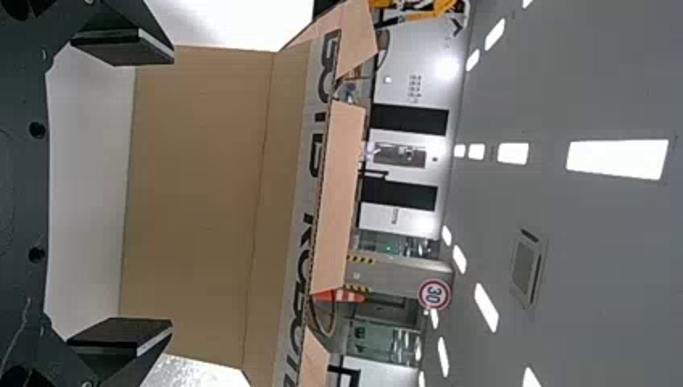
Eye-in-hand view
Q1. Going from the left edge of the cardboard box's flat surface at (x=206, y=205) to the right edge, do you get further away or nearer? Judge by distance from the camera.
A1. Nearer

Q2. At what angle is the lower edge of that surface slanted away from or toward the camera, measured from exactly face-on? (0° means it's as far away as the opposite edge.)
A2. Away by 7 degrees

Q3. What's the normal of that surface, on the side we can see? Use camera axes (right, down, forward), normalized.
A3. x=-0.09, y=0.08, z=-0.99

